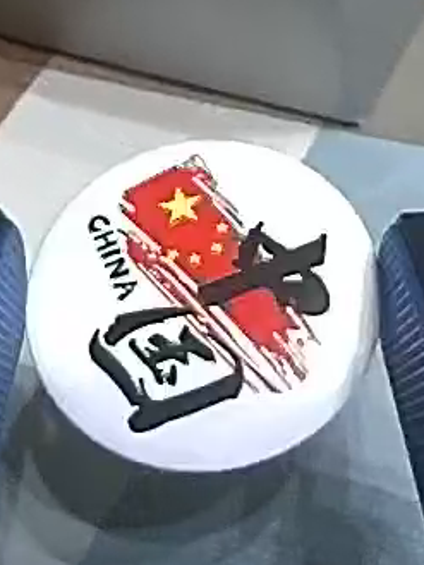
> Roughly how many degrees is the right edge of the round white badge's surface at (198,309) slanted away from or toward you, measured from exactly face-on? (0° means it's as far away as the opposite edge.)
5° toward me.
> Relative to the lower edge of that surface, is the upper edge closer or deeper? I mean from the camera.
Deeper.
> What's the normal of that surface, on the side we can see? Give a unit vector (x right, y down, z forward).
(-0.07, -0.31, -0.95)
